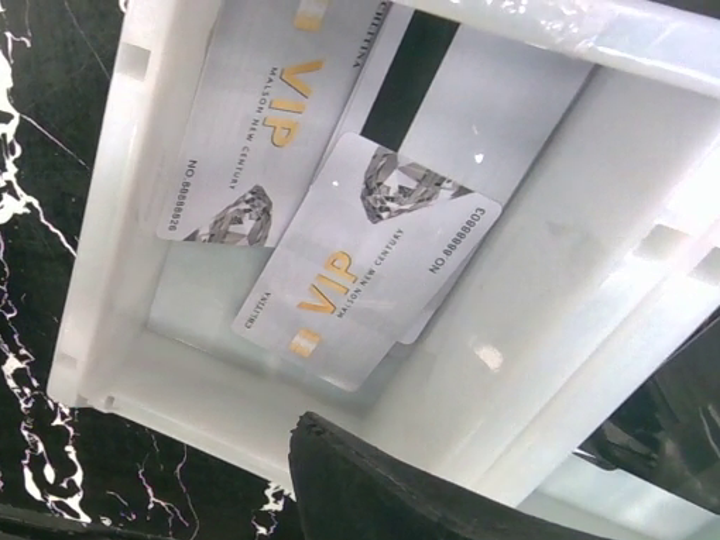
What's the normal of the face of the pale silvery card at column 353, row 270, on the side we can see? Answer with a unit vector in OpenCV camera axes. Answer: x=-0.07, y=0.47, z=-0.88
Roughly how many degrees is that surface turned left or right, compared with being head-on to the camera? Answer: Left by 5°
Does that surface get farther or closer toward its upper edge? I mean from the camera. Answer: Closer
